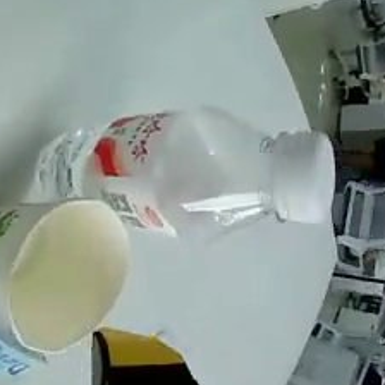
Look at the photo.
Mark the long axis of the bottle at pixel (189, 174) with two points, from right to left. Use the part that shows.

(334, 188) and (38, 162)

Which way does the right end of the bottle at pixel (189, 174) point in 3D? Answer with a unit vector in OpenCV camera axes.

x=0.90, y=0.11, z=-0.43

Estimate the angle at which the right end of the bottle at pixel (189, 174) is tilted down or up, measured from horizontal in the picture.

5° down

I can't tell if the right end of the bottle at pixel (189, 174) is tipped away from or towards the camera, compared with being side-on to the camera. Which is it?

towards the camera

